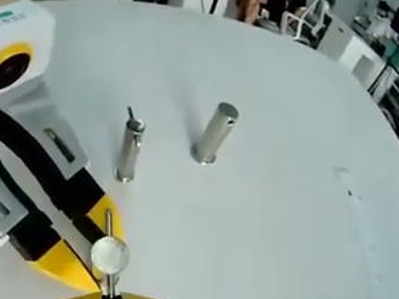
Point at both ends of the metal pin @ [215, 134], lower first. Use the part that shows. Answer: [198, 162] and [231, 105]
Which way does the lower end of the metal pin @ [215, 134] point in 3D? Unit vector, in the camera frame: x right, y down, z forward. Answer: x=-0.36, y=0.62, z=0.69
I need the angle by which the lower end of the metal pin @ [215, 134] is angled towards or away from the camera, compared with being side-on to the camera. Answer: 40° away.
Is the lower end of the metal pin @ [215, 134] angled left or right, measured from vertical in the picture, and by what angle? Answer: 30° left.
